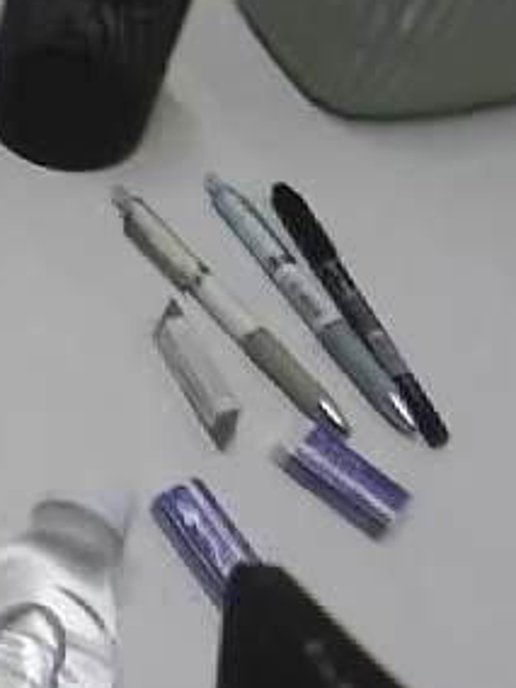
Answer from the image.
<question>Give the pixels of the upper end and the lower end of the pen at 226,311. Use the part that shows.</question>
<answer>110,194 and 346,433</answer>
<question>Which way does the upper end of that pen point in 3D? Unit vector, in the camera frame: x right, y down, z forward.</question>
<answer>[-0.66, -0.68, 0.31]</answer>
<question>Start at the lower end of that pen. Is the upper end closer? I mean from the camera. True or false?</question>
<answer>false</answer>
